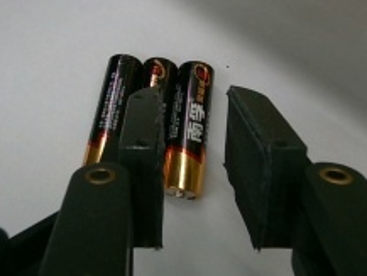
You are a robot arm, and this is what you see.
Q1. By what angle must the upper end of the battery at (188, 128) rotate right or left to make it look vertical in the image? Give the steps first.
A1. Ends: upper (197, 61); lower (179, 197)
Result: turn it 7° left

